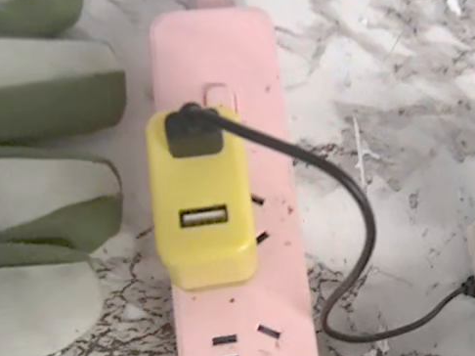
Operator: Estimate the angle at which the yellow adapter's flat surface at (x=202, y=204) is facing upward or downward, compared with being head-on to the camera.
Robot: up by 13 degrees
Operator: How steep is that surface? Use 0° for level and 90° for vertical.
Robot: 21 degrees
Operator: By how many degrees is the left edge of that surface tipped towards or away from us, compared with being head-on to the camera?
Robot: towards by 1 degree
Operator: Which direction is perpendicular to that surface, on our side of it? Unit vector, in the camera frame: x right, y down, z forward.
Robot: (0.06, -0.26, -0.96)
